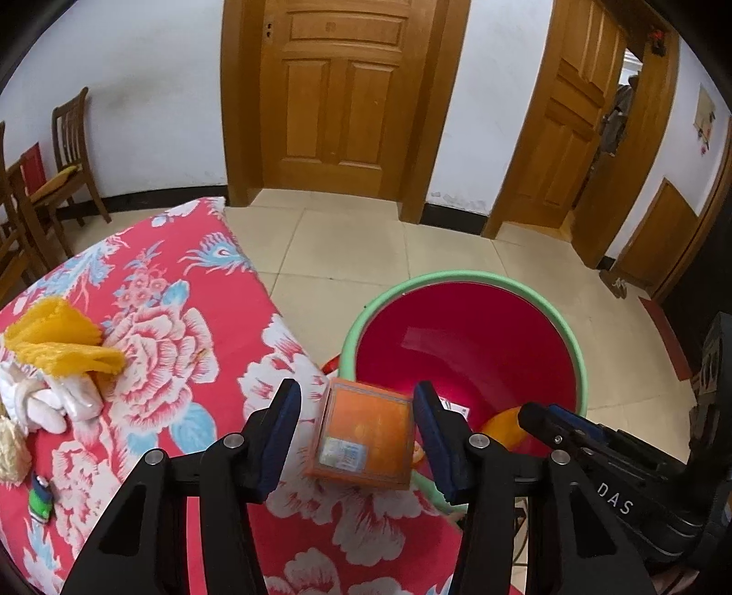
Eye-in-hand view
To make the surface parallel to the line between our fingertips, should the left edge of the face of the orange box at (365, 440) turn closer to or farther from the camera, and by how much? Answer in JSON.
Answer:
{"turn": "farther", "degrees": 12}
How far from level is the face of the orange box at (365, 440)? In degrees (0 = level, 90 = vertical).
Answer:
10°.
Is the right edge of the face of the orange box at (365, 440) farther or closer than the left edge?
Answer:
Farther.
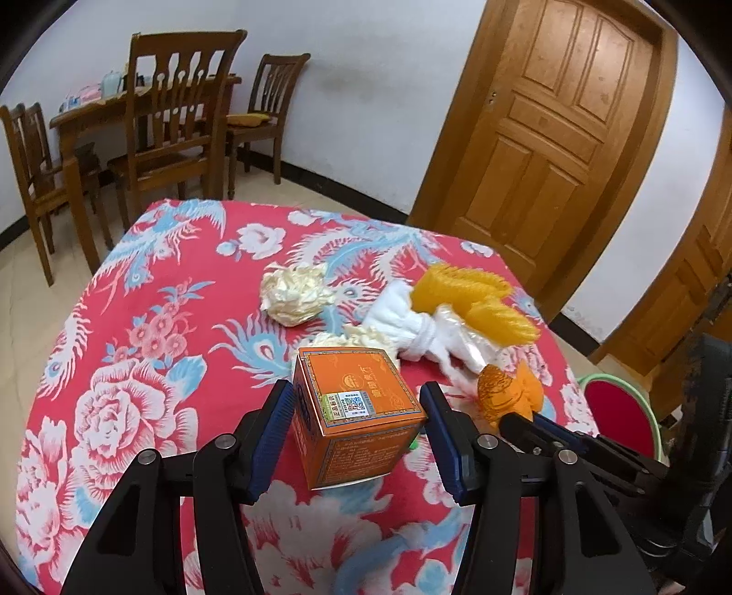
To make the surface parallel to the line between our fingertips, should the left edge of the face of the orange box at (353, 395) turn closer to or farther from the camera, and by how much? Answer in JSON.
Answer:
{"turn": "farther", "degrees": 10}
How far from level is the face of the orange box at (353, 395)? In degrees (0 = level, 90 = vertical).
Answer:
9°.
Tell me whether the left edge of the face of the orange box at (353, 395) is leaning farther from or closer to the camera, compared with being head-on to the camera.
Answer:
Closer.
